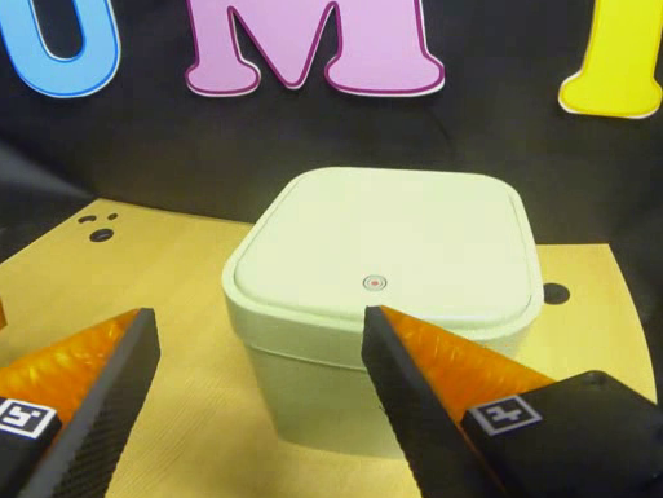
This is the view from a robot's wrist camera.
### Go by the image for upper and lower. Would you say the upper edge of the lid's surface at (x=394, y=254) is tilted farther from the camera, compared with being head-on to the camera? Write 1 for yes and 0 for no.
1

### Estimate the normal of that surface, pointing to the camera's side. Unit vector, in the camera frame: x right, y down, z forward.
x=-0.05, y=-0.78, z=-0.63

